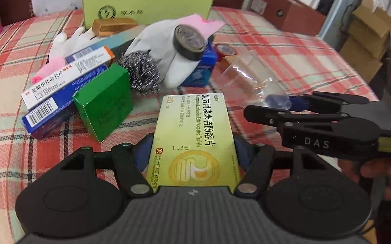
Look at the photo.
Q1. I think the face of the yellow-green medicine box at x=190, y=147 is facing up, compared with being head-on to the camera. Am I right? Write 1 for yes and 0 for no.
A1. 1

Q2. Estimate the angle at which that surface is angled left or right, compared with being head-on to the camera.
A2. Left by 5°.

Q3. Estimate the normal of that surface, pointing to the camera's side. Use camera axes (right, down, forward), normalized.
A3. [-0.06, -0.66, -0.75]

